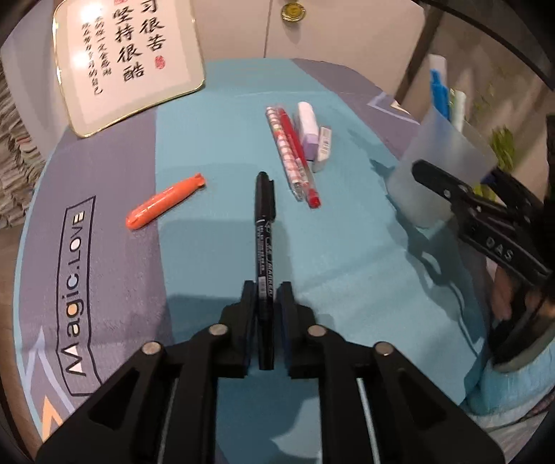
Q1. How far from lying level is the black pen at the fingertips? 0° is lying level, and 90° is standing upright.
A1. 0 degrees

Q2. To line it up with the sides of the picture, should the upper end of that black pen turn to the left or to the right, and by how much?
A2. 0 degrees

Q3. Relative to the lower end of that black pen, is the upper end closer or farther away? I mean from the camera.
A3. Farther away

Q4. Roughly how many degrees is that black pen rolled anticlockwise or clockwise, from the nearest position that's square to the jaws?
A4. 0 degrees

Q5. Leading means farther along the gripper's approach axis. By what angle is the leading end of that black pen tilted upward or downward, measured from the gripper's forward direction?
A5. 46 degrees upward

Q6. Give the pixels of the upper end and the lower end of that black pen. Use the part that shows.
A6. (265, 171) and (264, 369)

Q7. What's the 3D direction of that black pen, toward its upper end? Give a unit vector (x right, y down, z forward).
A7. (-0.02, -0.87, 0.48)

